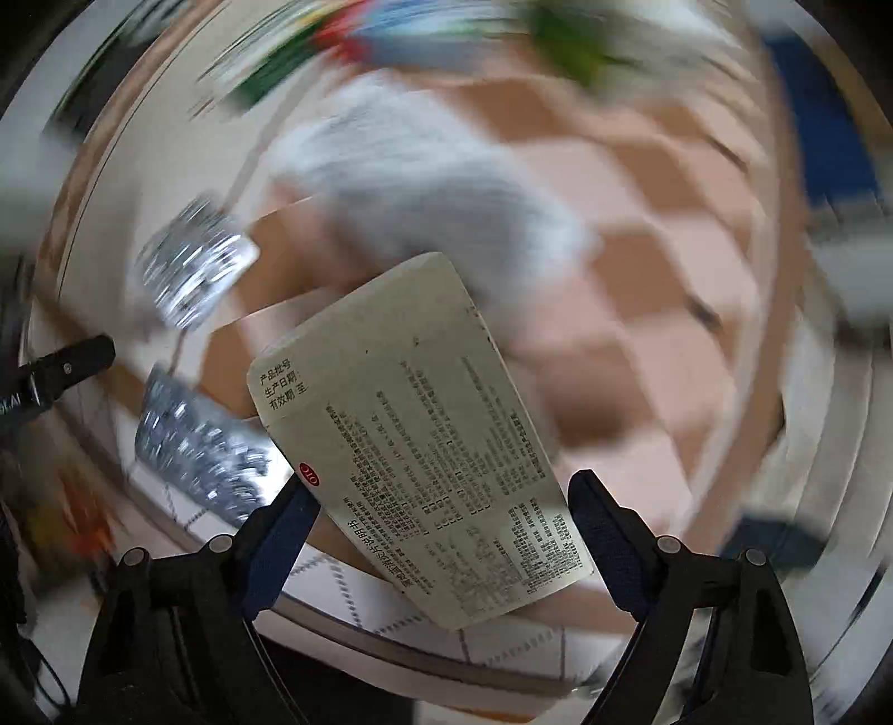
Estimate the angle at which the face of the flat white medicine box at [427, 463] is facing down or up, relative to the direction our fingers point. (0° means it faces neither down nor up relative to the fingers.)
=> 1° down.
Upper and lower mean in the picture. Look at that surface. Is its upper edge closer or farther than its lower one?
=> Closer.
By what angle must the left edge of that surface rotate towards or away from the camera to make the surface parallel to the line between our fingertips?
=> Turn it 2° away from the camera.
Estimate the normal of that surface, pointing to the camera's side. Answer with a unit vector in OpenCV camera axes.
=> [0.05, 0.24, -0.97]
